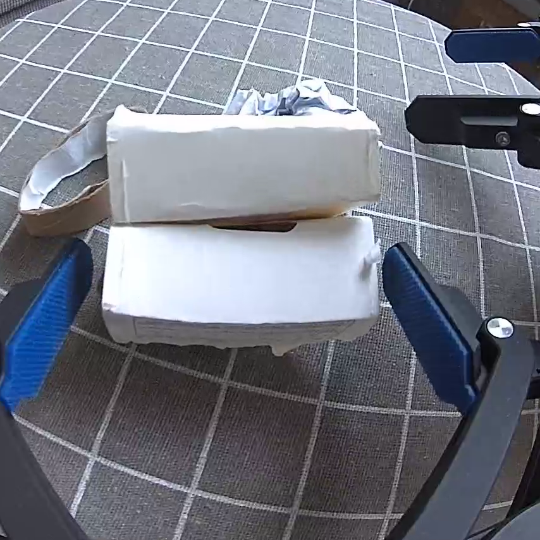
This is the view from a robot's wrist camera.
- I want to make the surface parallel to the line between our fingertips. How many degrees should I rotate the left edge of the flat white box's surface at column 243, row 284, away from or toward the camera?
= turn it away from the camera by 9 degrees
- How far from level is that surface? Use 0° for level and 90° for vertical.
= 14 degrees
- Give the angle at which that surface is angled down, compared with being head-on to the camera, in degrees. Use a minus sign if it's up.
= -7
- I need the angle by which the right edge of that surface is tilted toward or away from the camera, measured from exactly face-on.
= away from the camera by 12 degrees
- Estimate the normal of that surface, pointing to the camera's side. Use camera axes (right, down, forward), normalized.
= (0.26, -0.17, -0.95)
